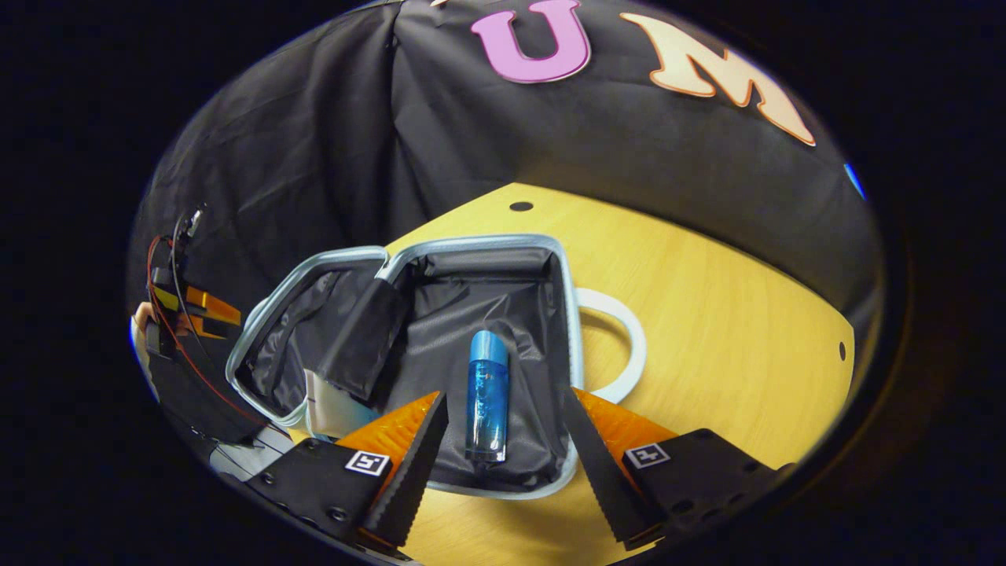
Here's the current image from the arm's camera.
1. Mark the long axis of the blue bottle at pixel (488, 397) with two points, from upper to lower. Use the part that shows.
(490, 330) and (486, 462)
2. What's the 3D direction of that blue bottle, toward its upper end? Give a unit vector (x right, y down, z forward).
x=0.01, y=-0.74, z=0.67
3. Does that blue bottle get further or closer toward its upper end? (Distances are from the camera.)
further
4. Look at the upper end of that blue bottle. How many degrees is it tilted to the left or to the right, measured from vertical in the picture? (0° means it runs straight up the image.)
right by 2 deg
